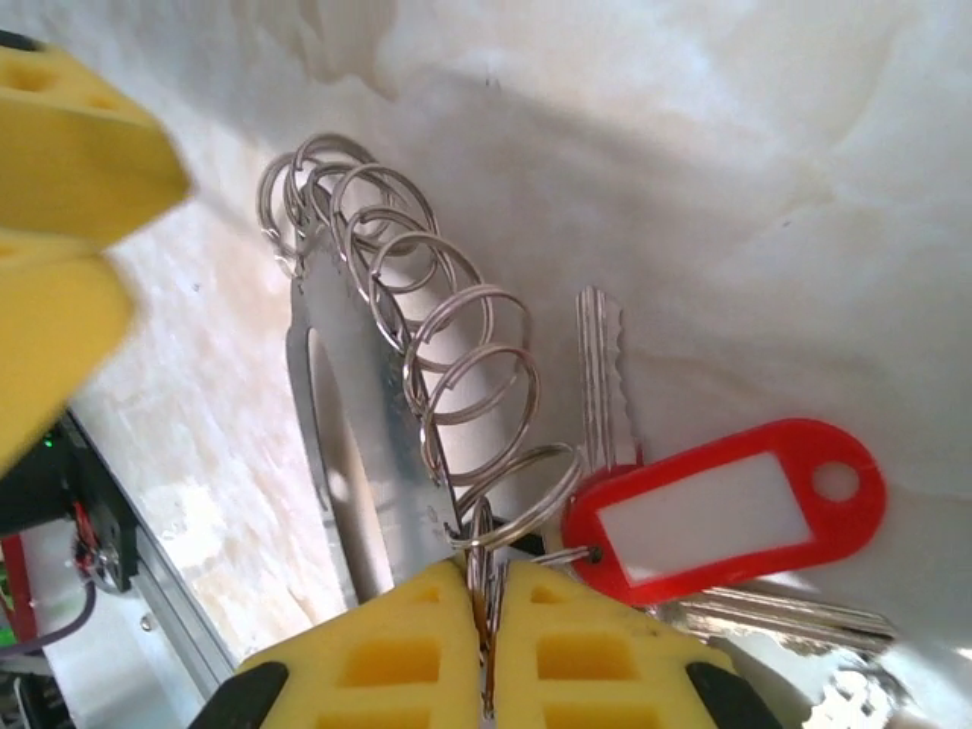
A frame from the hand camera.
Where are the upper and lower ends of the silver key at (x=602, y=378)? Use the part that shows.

(x=593, y=286) and (x=610, y=470)

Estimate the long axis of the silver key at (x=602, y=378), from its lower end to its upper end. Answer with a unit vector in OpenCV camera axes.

(-0.12, -0.98, -0.13)

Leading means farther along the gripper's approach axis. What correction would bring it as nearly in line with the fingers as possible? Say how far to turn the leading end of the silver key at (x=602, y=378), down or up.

turn it 72° down

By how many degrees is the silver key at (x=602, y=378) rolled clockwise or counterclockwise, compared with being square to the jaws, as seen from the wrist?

7° counterclockwise

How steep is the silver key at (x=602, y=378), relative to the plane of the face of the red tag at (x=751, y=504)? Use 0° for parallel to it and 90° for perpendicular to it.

2°

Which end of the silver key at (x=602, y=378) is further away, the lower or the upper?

lower

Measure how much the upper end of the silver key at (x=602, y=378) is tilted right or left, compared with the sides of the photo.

5° left

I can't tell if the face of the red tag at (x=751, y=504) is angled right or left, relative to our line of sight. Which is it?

left

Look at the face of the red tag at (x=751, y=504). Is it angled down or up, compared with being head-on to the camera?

down

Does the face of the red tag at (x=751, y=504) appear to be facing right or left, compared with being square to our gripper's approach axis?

left

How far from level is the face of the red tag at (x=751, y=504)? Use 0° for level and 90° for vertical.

6°

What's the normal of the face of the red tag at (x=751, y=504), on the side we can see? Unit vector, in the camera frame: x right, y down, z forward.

(-0.60, 0.15, -0.79)

